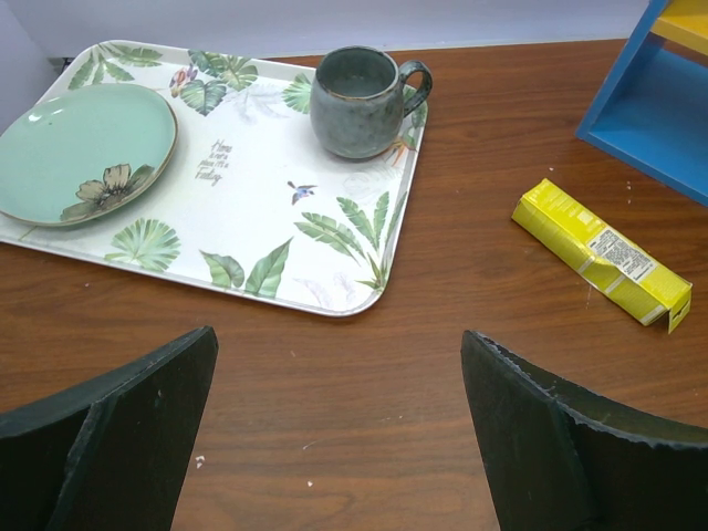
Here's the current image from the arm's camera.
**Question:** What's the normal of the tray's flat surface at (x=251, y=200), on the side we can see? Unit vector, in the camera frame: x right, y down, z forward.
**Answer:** (-0.01, -0.48, -0.88)

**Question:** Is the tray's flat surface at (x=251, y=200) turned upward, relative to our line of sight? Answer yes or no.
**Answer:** yes

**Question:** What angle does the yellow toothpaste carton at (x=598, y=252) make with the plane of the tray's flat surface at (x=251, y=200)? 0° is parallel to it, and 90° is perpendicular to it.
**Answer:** 0°

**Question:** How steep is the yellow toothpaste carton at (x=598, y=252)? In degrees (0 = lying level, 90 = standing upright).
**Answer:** 1°

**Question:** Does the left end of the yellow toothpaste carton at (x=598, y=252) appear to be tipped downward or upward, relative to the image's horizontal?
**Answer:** upward

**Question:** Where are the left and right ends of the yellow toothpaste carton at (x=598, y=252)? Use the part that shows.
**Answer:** (x=524, y=194) and (x=684, y=320)

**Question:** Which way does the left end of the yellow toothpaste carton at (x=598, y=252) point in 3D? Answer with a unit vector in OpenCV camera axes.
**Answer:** (-0.64, -0.67, 0.38)

